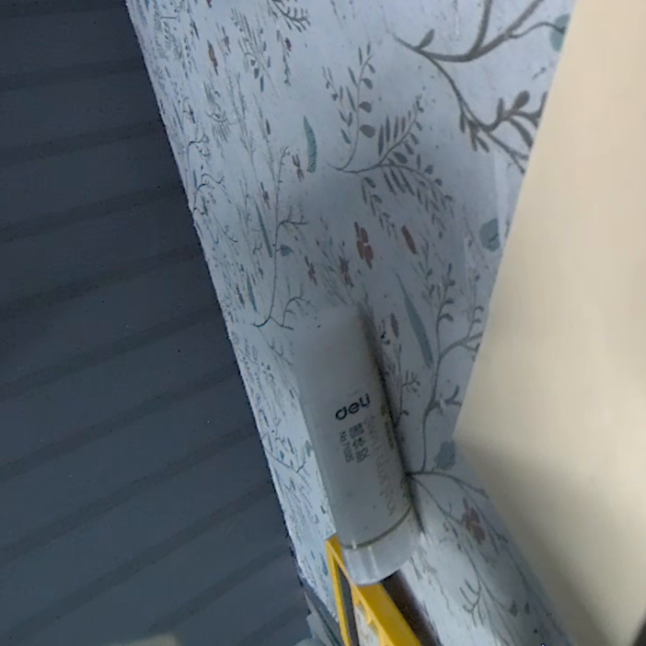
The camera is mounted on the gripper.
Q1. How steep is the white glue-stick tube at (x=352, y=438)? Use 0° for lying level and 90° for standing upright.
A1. 2°

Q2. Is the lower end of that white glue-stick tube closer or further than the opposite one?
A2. further

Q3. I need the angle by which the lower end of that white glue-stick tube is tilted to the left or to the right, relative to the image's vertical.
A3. 13° right

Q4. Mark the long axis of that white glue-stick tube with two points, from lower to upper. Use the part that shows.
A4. (x=384, y=577) and (x=322, y=310)

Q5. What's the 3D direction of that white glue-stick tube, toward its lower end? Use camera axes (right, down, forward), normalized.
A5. [0.28, 0.92, 0.27]

